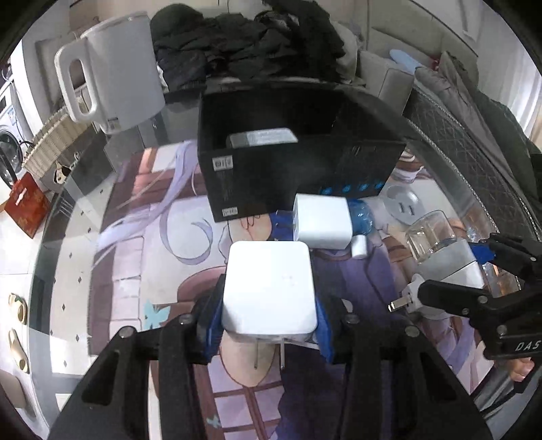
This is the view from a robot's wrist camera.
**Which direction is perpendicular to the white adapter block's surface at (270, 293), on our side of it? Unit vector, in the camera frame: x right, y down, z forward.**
(0.02, -0.66, -0.75)

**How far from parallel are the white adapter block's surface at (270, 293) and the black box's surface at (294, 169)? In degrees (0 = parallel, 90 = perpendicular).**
84°

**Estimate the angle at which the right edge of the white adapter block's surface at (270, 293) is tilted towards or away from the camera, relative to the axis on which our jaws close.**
0°

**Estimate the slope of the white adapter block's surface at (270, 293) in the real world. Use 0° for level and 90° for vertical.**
6°

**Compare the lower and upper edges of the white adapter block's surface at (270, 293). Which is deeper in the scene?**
upper

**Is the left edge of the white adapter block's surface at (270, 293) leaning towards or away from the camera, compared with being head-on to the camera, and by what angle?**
1° towards

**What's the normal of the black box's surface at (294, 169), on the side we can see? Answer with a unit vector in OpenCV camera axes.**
(0.27, 0.80, -0.54)

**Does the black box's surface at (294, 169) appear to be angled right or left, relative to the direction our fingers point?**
right

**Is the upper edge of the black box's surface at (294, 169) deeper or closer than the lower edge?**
closer

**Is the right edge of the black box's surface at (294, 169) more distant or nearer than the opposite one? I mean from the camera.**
more distant

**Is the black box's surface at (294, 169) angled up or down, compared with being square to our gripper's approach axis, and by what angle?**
41° down

